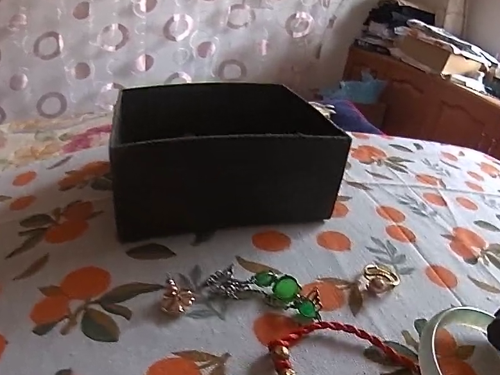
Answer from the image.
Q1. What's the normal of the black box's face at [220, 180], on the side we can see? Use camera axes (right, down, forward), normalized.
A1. [0.25, 0.49, -0.84]

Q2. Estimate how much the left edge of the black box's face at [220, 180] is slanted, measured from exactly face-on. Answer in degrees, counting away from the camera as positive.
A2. -12

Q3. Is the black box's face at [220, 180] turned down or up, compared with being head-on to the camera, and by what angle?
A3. 28 degrees down

